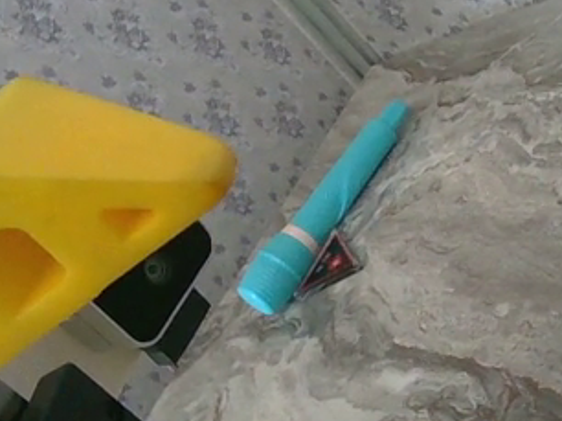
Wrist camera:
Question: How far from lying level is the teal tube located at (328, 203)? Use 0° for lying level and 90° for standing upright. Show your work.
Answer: Ends: lower (251, 306); upper (403, 102)
Axis, upper to lower (right, down, forward): [-0.57, 0.74, -0.36]
Up: [-0.69, -0.62, -0.37]
Result: 4 degrees

